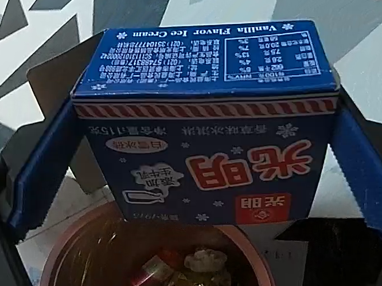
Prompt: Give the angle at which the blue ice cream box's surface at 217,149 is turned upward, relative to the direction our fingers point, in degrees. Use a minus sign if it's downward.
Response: -7

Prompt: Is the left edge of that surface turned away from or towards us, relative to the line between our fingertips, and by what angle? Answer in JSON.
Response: {"direction": "away", "degrees": 2}

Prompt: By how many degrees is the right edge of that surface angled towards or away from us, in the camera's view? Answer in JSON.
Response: {"direction": "towards", "degrees": 1}

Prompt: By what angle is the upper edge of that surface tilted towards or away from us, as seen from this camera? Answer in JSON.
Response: {"direction": "towards", "degrees": 47}

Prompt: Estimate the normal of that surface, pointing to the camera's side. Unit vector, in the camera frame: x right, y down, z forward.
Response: (-0.07, 0.71, -0.70)

